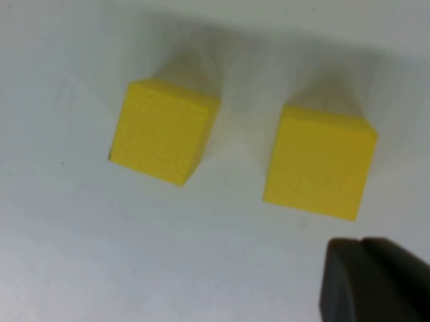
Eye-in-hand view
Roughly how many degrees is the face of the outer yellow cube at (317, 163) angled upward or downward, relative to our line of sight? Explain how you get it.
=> Normal (right, down, forward): x=-0.10, y=0.25, z=-0.96
Result: downward by 15°
